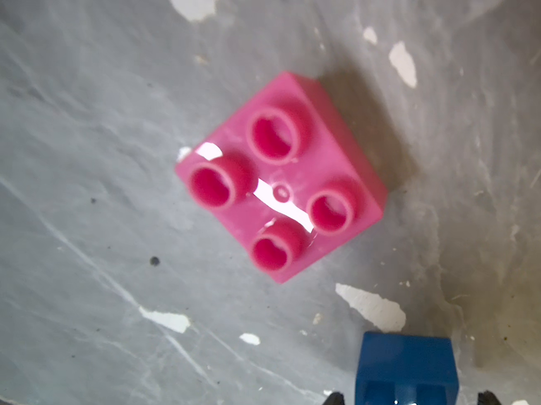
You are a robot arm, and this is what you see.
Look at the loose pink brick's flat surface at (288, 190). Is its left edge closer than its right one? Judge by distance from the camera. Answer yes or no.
no
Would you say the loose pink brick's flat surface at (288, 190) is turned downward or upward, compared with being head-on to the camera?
down
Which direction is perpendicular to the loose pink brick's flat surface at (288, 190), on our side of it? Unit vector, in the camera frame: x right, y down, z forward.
(-0.38, 0.30, -0.87)
